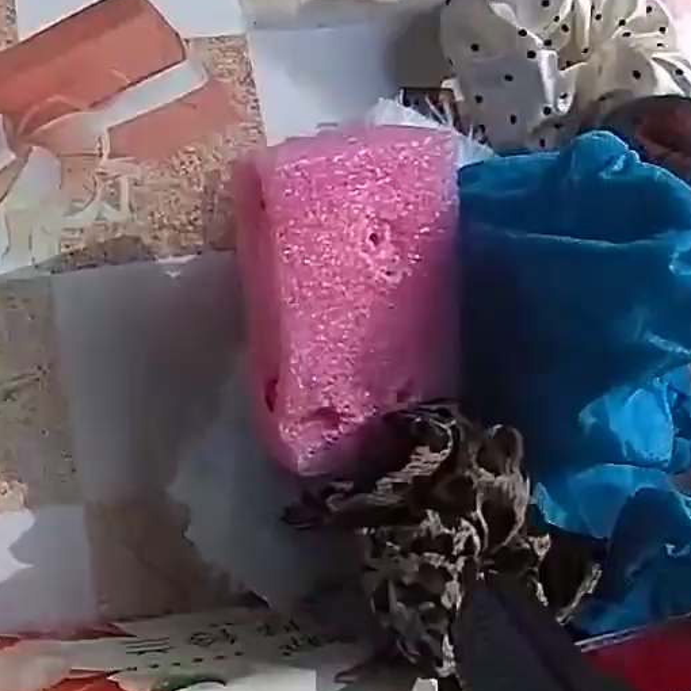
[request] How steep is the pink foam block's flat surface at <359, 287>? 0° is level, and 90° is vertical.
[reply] 8°.
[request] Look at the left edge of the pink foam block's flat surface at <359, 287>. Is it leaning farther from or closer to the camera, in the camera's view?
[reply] Closer.
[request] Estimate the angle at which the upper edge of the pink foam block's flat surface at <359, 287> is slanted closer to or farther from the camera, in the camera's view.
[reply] Closer by 5°.
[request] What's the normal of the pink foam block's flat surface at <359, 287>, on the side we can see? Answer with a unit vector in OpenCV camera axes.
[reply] (0.37, 0.15, -0.92)
